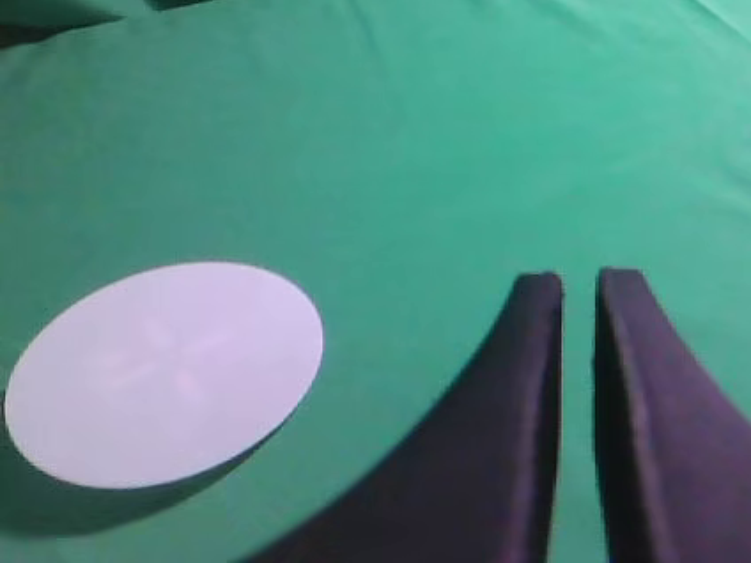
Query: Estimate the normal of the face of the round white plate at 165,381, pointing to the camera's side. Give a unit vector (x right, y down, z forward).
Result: x=-0.10, y=-0.74, z=-0.67
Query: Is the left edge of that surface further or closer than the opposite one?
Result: further
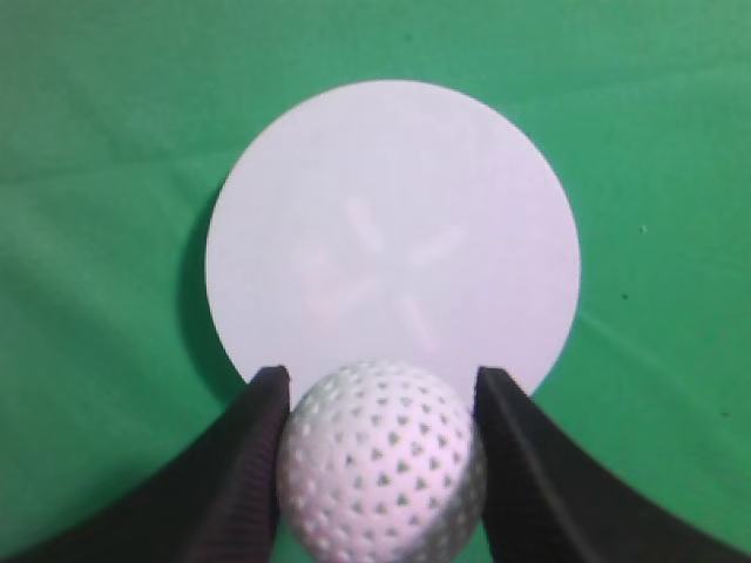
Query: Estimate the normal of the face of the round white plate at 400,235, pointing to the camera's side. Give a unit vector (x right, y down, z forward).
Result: x=-0.09, y=0.13, z=-0.99
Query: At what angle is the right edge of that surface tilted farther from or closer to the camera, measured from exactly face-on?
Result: 3 degrees closer to the camera
